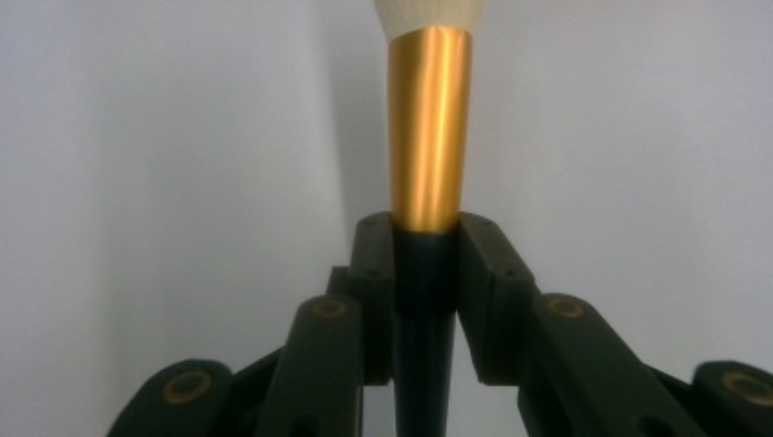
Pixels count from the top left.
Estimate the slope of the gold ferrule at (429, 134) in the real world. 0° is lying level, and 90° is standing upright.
15 degrees

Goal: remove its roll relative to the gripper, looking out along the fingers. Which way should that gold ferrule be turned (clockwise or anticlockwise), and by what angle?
Turn it anticlockwise by 2 degrees

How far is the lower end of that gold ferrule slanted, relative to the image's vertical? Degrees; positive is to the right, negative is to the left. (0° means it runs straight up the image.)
-3

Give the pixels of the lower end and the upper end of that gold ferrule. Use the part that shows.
(424, 231) and (434, 27)

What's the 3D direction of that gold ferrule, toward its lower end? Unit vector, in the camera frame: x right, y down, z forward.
[-0.03, 0.99, 0.16]

